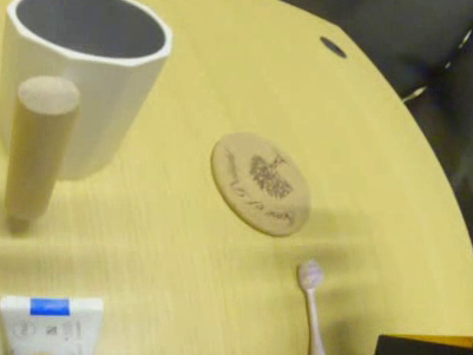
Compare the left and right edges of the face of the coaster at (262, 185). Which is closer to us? the left edge
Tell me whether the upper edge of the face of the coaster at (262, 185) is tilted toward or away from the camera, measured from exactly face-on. away from the camera
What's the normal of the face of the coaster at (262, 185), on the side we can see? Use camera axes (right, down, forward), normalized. [0.54, -0.52, -0.66]
